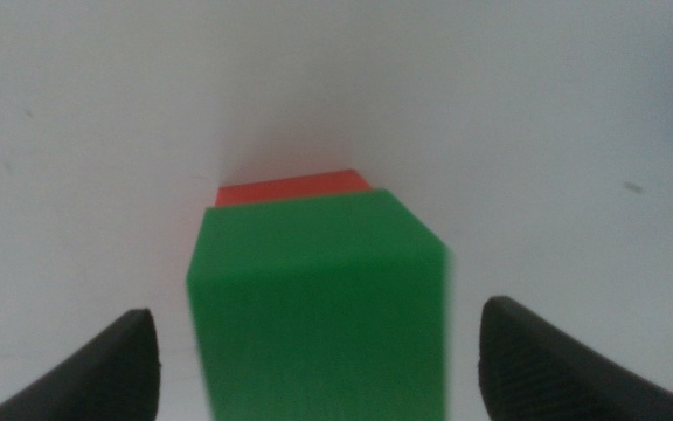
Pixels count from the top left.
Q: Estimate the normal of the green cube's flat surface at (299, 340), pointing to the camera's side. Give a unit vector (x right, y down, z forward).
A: [0.22, 0.17, -0.96]
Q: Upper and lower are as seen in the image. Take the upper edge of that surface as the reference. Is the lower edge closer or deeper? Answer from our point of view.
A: deeper
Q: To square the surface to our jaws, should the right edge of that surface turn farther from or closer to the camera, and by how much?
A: turn it closer to the camera by 9°
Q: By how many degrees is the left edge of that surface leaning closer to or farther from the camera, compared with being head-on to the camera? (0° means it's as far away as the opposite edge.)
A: closer by 9°
